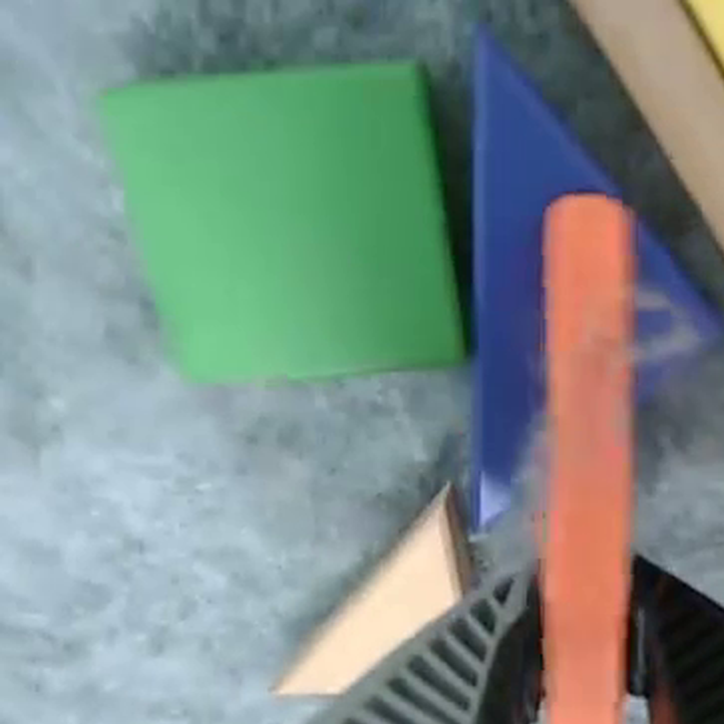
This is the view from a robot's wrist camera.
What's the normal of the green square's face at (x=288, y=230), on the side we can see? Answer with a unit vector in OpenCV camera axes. (-0.19, 0.34, -0.92)
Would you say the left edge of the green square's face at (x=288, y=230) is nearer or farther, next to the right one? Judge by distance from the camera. Farther
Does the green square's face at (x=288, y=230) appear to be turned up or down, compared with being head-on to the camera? Down
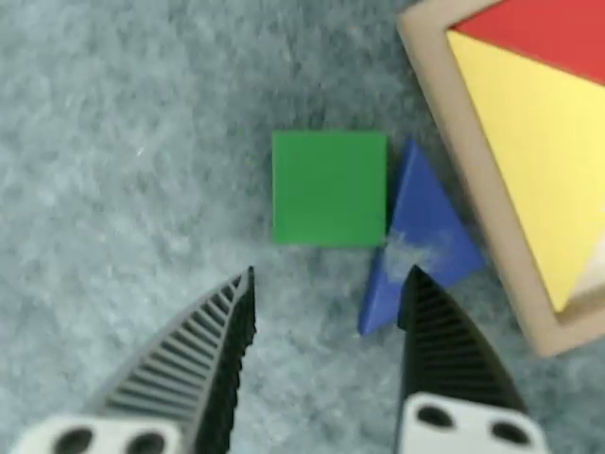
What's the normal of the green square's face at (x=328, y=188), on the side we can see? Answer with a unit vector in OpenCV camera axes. (-0.01, 0.17, -0.99)
